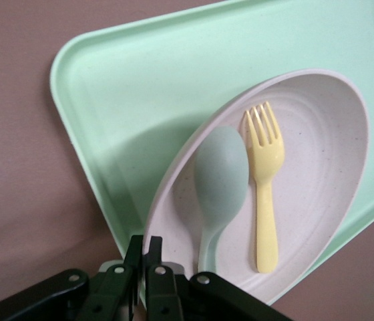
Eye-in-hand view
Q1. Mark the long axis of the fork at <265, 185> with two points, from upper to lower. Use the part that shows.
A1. <263, 102> and <266, 273>

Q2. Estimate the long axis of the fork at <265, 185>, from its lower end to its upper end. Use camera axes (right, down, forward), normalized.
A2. (-0.14, -0.91, -0.40)

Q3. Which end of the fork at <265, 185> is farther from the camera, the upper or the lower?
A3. The lower end.

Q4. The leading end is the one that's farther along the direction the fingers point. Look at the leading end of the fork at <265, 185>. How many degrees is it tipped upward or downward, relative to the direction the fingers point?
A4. 72° downward.

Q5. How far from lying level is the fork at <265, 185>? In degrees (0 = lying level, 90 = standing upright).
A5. 13°.

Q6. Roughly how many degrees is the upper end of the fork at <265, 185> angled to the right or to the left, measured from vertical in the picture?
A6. 1° to the left.

